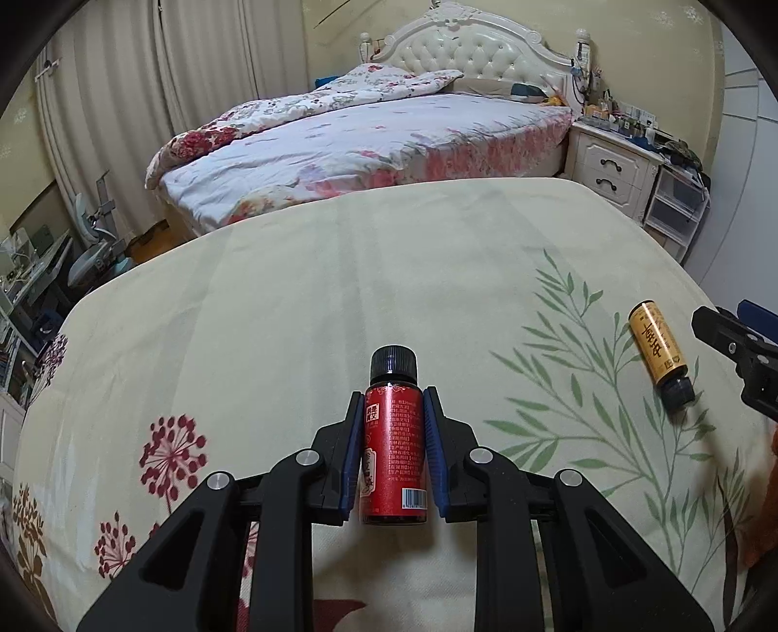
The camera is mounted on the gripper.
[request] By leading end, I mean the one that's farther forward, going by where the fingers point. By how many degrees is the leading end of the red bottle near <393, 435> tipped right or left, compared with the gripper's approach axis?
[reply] 1° right.
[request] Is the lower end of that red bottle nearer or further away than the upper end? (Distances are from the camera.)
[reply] Nearer.
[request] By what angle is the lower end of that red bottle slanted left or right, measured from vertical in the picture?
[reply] 1° left.
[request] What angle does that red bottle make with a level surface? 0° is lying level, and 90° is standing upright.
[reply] 1°.
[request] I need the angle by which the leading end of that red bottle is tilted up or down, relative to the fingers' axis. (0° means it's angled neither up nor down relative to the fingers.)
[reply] 35° up.
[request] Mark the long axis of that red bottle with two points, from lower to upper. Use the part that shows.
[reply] <392, 524> and <395, 345>
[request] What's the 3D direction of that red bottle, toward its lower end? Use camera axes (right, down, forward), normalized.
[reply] [-0.03, 0.75, -0.66]
